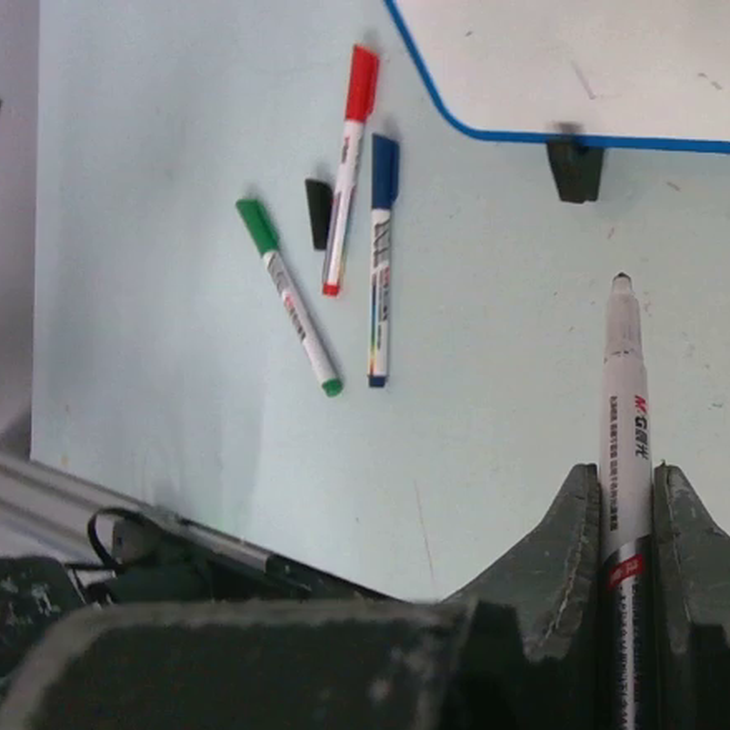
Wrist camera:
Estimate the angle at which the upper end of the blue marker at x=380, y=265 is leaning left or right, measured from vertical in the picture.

2 degrees right

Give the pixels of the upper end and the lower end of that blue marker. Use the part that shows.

x=385, y=136 and x=377, y=387

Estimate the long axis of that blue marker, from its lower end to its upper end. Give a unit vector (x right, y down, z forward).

x=0.03, y=-1.00, z=-0.06

